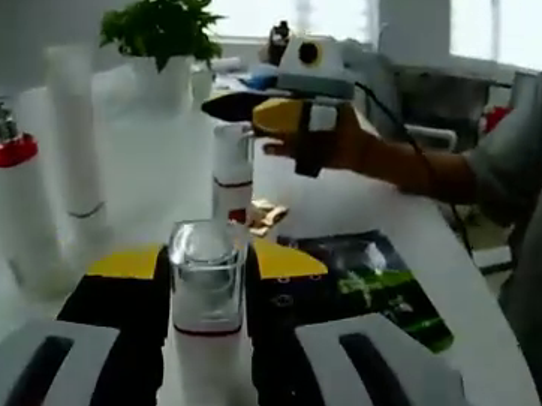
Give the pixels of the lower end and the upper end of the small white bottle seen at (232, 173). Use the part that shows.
(231, 223) and (232, 123)
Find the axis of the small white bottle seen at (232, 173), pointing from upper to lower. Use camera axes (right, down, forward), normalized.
x=-0.04, y=0.89, z=0.46
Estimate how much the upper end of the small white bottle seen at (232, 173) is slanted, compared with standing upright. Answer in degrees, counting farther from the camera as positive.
2
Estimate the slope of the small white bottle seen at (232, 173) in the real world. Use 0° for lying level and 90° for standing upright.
87°
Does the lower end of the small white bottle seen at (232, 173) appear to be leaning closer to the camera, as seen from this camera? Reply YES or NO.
NO
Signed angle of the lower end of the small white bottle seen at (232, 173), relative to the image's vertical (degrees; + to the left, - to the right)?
0
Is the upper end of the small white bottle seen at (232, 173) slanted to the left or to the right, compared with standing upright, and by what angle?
2° left
